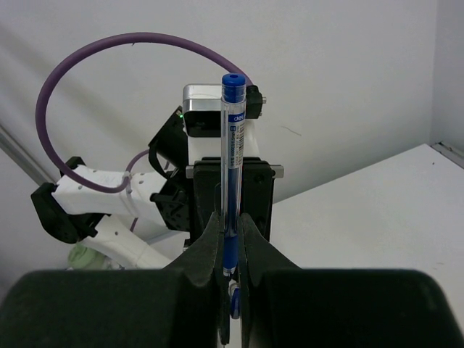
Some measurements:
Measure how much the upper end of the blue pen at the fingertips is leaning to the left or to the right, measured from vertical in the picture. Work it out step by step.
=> Ends: upper column 234, row 74; lower column 229, row 275
Result: 1 degree to the right
